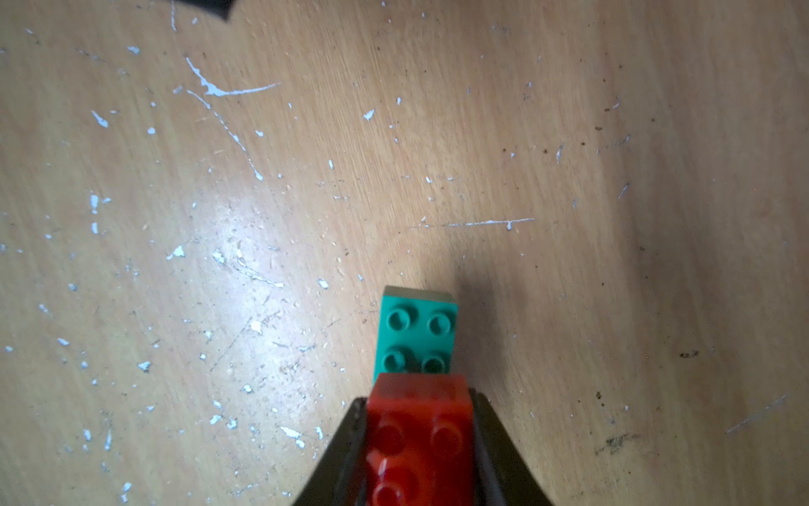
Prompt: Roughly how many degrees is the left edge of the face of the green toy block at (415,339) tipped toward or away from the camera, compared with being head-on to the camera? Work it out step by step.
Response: Normal (right, down, forward): (0.00, 0.00, -1.00)
Result: 2° toward.

